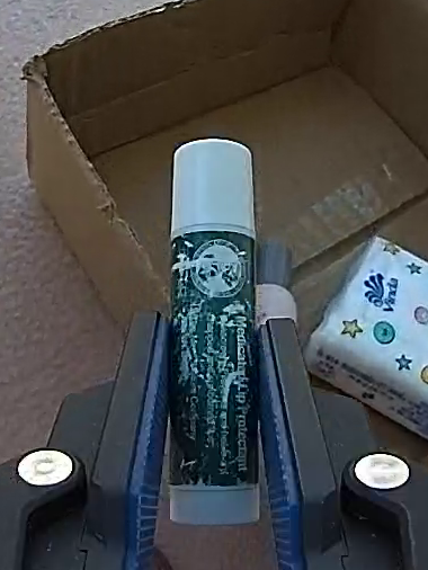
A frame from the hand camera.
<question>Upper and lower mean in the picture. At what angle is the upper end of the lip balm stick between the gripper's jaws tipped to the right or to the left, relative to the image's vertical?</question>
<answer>right by 1 degree</answer>
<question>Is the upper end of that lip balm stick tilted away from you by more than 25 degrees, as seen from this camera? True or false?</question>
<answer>false</answer>
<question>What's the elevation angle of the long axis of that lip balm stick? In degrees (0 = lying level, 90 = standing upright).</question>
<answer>10 degrees</answer>
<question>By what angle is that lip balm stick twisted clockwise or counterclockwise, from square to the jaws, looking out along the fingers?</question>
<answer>CW by 1 degree</answer>
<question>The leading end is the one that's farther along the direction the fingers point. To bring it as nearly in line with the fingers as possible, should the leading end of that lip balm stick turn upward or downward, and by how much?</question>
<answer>turn it down by 47 degrees</answer>
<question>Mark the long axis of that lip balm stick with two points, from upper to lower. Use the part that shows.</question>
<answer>(215, 137) and (210, 525)</answer>
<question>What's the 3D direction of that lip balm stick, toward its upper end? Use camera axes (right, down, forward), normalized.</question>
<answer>(0.01, -0.96, 0.29)</answer>
